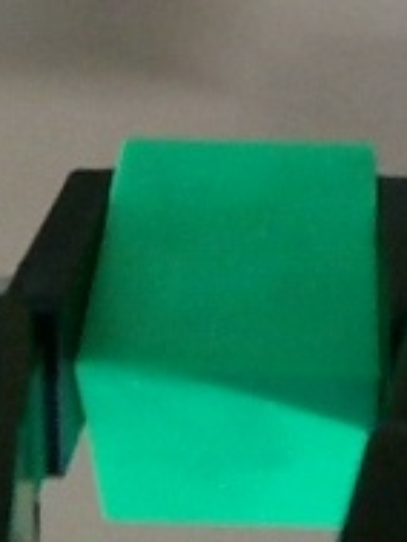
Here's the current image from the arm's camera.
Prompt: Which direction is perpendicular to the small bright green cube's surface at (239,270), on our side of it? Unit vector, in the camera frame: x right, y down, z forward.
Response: [-0.01, -0.56, -0.83]

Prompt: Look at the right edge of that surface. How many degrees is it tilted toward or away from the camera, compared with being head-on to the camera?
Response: 0°.

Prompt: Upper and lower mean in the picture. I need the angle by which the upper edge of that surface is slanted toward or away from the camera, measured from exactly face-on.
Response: 34° away.

